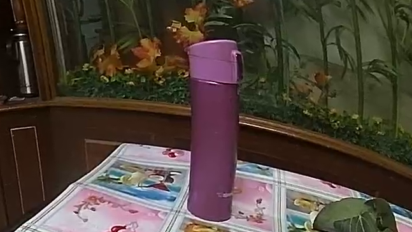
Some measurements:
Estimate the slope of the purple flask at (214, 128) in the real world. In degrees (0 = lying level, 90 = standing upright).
88°
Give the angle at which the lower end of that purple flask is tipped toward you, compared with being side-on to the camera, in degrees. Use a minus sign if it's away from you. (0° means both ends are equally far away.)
-13
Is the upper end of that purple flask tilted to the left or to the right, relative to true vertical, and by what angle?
to the left by 1°
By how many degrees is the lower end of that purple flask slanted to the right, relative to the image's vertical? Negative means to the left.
-2
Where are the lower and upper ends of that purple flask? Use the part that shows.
(206, 220) and (211, 37)
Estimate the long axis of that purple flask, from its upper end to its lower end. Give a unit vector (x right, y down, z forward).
x=-0.08, y=0.98, z=0.19
